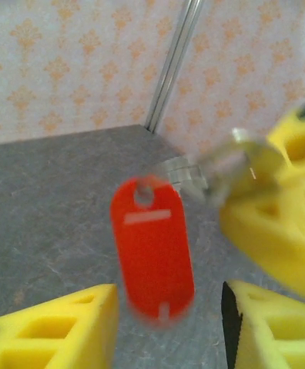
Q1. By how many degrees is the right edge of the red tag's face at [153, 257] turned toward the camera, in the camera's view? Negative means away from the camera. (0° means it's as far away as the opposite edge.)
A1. -4

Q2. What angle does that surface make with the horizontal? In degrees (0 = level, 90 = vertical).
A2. 65°

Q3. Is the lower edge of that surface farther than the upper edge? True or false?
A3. True

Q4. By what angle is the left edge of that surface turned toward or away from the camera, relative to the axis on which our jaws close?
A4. Toward by 7°

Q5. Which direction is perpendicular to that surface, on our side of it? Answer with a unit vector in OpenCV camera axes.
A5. x=0.06, y=0.18, z=-0.98

